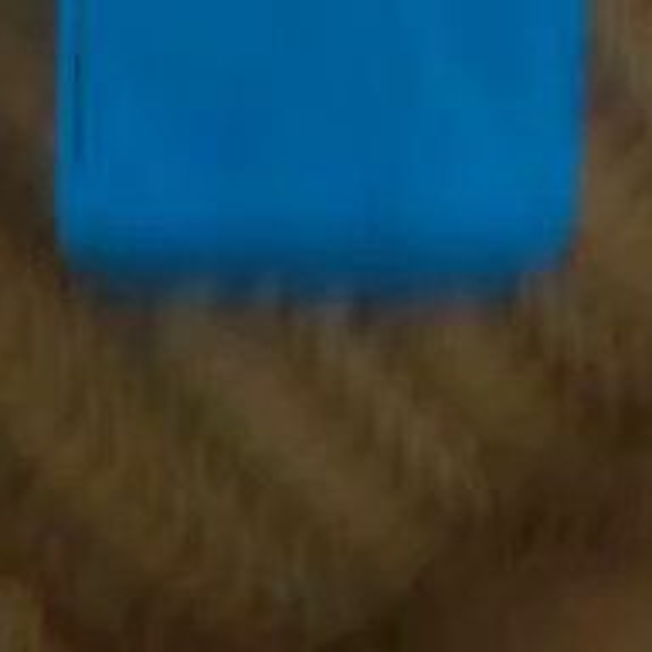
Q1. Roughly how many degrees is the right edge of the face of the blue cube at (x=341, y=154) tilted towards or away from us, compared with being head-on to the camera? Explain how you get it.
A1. Normal (right, down, forward): (0.06, -0.09, -0.99)
Result: 4° away from us

